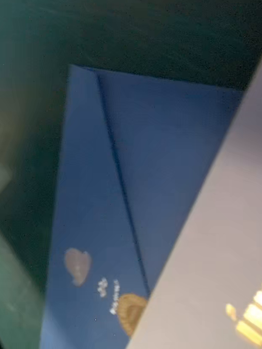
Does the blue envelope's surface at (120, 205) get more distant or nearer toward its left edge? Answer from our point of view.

More distant.

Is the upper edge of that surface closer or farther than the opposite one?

Closer.

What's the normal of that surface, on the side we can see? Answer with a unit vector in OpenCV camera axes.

(-0.38, 0.24, -0.89)

